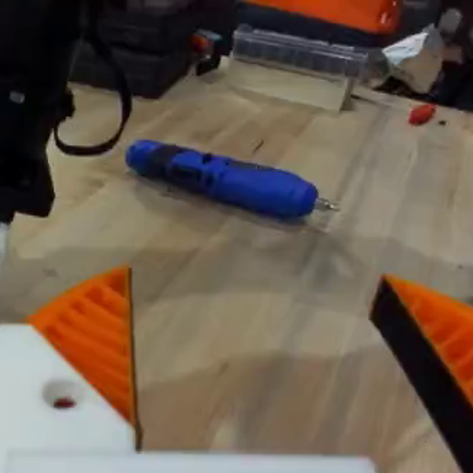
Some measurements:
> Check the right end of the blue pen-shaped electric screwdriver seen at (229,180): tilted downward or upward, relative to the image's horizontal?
down
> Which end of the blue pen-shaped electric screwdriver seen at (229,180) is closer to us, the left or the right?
right
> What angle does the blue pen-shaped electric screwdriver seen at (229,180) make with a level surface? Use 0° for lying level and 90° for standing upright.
1°
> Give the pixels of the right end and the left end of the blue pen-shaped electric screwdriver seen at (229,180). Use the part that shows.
(336,210) and (127,152)
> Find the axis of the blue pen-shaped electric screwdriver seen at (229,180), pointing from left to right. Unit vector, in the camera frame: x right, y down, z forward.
x=0.93, y=0.30, z=-0.19
